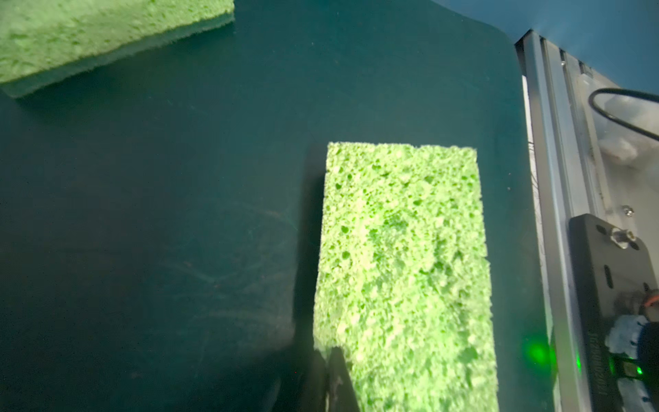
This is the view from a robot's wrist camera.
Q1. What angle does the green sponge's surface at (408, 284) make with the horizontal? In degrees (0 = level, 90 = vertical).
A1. 15 deg

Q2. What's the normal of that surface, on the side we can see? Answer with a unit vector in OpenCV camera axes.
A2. x=0.04, y=-0.38, z=-0.92

